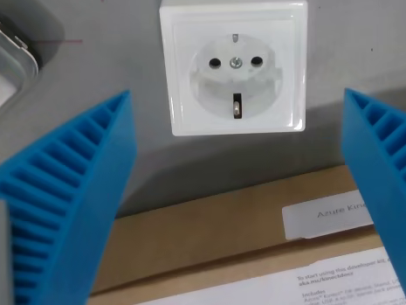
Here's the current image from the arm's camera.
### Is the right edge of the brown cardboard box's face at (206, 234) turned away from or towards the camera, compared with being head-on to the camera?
Towards the camera.

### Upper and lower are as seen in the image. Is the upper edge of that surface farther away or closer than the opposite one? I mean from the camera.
Farther away.

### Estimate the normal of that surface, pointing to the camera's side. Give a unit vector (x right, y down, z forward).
(-0.31, -0.85, -0.43)

